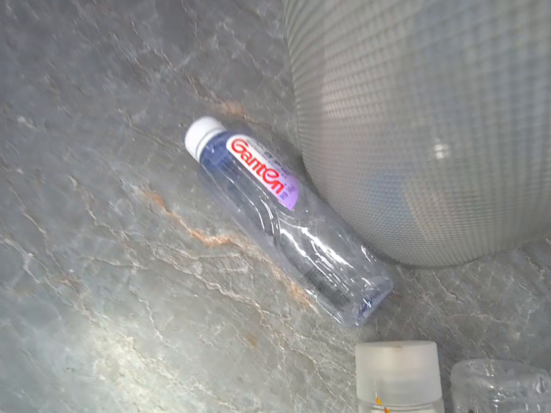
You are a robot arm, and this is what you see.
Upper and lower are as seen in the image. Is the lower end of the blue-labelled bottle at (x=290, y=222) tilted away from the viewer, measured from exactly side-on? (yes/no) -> no
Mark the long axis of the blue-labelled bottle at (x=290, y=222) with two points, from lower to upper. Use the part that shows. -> (x=374, y=309) and (x=192, y=122)
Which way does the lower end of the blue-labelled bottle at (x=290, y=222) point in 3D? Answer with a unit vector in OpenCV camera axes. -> [0.70, 0.67, -0.26]
